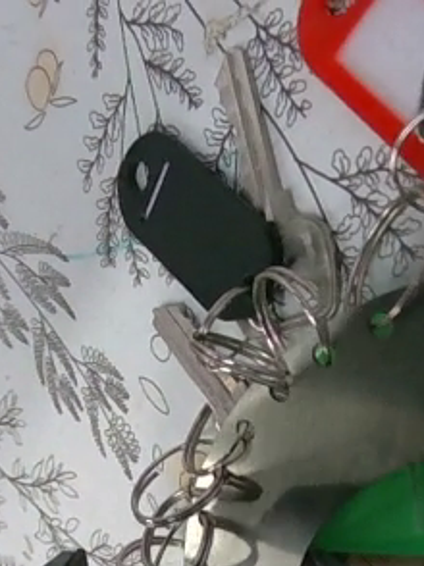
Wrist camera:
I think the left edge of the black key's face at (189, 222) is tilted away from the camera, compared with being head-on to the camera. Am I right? yes
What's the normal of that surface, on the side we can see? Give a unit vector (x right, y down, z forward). [-0.70, -0.02, -0.71]
